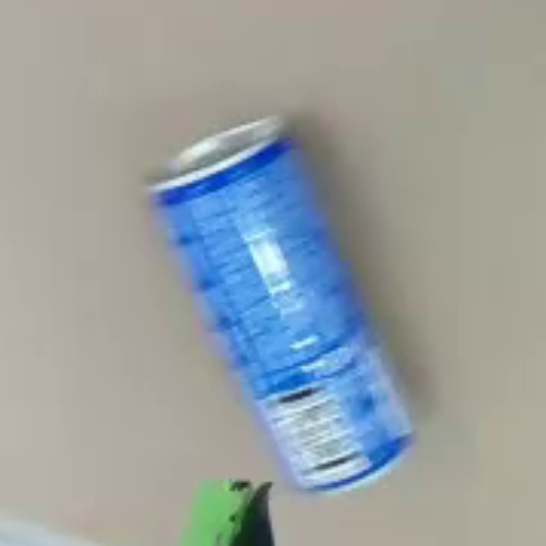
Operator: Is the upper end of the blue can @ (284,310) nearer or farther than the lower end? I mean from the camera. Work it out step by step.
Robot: Ends: upper (214,135); lower (361,483)
Axis, lower to upper (right, down, forward): [-0.37, -0.89, -0.28]
Result: nearer
